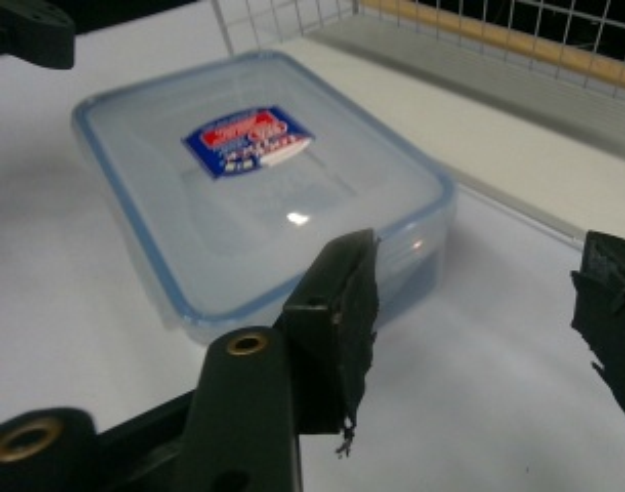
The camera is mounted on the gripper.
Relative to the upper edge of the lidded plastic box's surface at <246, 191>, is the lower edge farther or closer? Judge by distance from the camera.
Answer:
closer
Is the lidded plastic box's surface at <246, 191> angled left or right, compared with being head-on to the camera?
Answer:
left
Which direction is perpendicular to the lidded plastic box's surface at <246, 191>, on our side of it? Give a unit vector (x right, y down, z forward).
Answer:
(-0.19, -0.66, -0.72)
